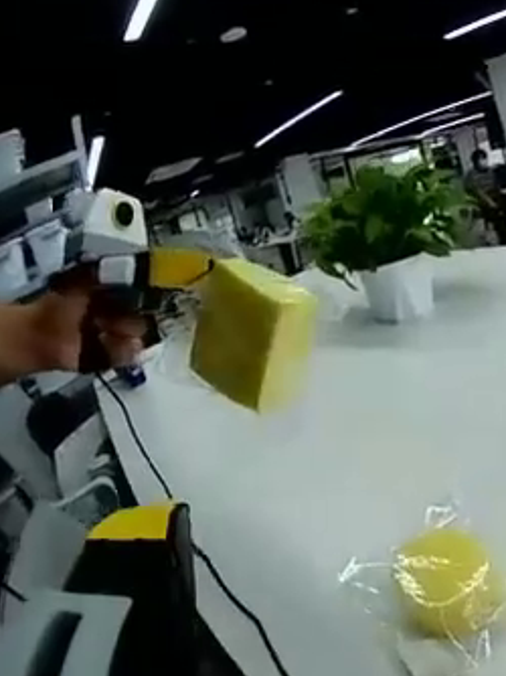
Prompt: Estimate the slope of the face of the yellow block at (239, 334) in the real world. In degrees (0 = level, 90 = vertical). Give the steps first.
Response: Normal (right, down, forward): x=-0.65, y=0.08, z=-0.76
Up: x=-0.35, y=-0.91, z=-0.21
Result: 71°

